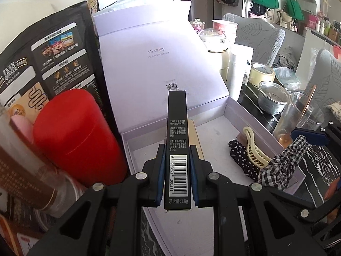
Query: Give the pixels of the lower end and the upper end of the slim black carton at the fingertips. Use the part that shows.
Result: (177, 210) and (178, 90)
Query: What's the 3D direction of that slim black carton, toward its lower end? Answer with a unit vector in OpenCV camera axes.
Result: x=-0.04, y=0.82, z=-0.57
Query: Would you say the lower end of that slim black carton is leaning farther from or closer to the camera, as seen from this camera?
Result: closer
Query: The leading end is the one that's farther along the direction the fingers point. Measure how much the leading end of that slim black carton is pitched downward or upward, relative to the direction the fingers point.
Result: 34° up
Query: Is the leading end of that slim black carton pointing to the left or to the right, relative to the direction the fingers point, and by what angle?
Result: 1° right
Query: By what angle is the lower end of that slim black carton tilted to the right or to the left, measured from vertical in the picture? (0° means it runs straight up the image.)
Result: 1° left
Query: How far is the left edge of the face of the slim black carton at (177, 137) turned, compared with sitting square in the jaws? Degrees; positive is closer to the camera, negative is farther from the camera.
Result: -3
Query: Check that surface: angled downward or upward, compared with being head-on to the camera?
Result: up
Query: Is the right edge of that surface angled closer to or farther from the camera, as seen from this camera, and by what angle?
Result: 2° closer
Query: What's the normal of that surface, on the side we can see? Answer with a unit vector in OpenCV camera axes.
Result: x=-0.06, y=-0.57, z=-0.82
